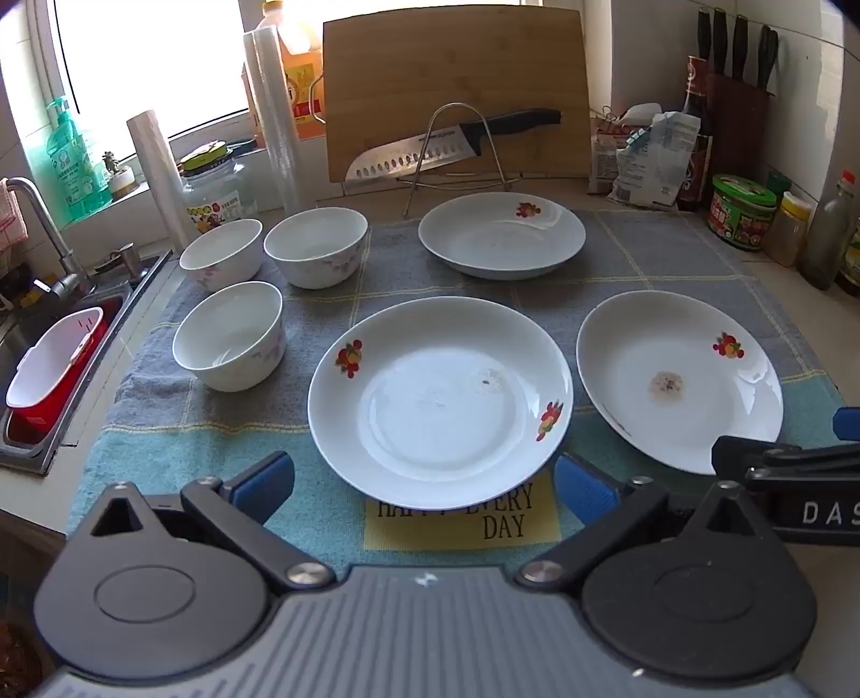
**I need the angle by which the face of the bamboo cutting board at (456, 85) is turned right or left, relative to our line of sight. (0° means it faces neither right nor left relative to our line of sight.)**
2 degrees left.

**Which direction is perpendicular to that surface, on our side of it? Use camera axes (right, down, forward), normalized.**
x=-0.09, y=0.40, z=-0.91

